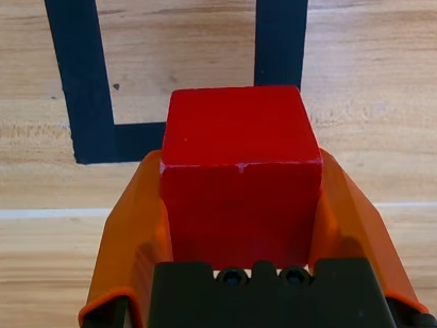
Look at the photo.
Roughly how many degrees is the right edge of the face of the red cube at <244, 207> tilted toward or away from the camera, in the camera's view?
away by 4 degrees
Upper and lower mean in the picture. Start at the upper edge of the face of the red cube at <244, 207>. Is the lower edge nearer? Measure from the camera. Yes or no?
no
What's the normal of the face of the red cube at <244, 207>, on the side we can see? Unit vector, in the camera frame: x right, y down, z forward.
[0.01, 0.57, -0.82]
